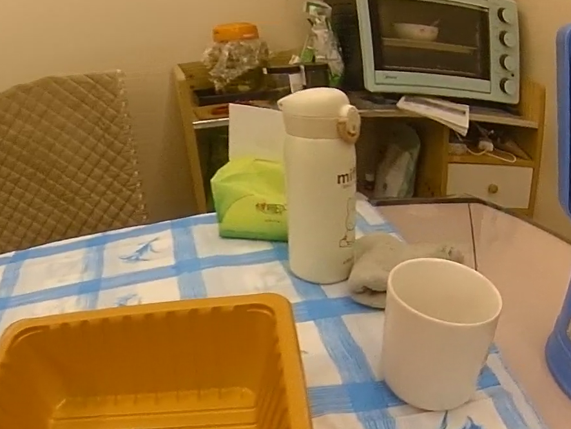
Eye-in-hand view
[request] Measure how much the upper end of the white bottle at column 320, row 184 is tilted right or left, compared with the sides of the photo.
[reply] 0°.
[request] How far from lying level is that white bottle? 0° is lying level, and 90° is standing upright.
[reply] 88°.
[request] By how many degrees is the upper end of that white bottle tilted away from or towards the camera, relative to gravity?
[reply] 0°.
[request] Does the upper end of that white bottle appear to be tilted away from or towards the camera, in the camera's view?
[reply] Towards.
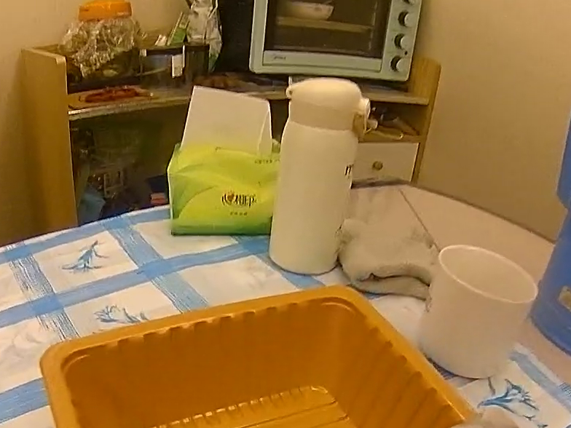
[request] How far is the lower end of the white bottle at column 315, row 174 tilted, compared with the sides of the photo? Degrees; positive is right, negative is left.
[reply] -9
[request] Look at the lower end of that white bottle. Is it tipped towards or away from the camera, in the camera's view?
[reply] Away.
